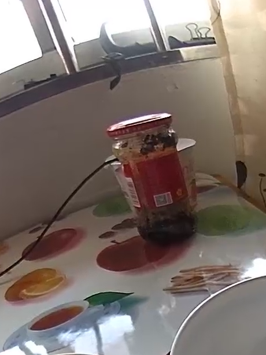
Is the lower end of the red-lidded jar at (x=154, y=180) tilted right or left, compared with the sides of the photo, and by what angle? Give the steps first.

Ends: lower (x=170, y=243); upper (x=136, y=117)
Result: 15° right.

